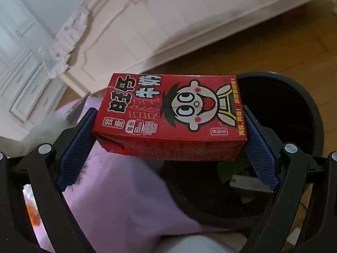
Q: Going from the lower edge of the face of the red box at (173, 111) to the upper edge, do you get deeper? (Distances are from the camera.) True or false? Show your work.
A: Normal (right, down, forward): x=-0.03, y=-0.45, z=-0.89
Result: true
